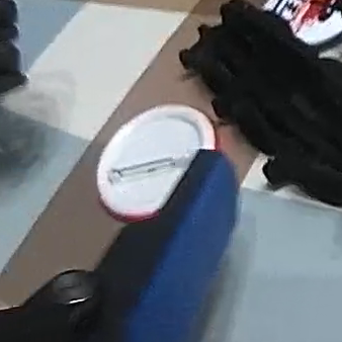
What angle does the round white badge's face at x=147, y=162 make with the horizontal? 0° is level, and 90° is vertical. 1 degree
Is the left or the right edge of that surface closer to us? the right edge
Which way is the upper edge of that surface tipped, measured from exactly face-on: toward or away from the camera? away from the camera
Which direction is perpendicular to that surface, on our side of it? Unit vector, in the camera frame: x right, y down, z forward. x=-0.46, y=-0.56, z=-0.69
